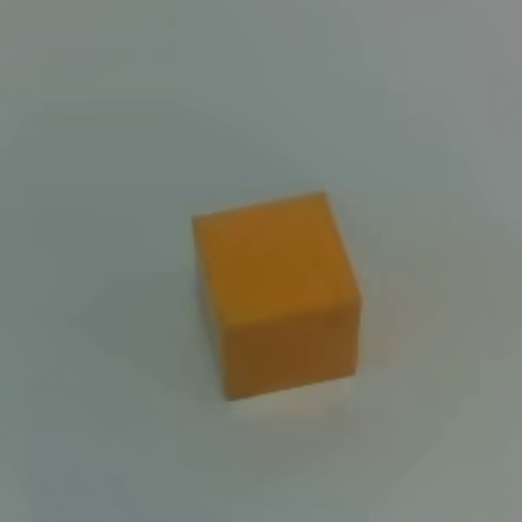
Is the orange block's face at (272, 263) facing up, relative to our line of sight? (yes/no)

yes

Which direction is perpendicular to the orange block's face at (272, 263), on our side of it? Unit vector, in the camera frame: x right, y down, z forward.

[-0.04, -0.58, -0.82]

